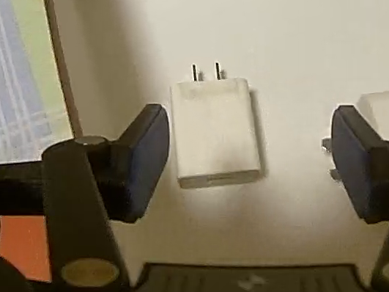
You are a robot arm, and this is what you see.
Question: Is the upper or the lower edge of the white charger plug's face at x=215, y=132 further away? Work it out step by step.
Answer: Normal (right, down, forward): (0.01, -0.32, -0.95)
Result: Upper.

